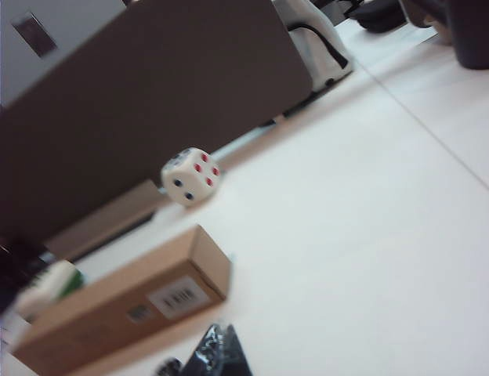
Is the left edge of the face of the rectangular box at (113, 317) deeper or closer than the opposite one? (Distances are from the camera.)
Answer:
Deeper.
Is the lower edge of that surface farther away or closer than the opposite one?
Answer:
Farther away.
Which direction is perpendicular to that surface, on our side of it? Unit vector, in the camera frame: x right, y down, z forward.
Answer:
[-0.09, 0.42, -0.90]
